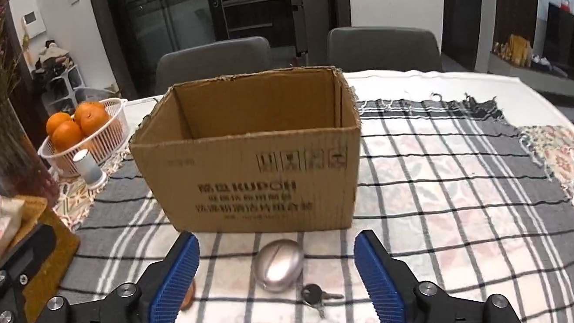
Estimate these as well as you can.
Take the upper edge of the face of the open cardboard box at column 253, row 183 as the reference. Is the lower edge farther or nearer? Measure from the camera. Farther
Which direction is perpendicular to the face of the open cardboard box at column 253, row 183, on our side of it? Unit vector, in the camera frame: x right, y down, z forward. [-0.03, 0.66, -0.75]
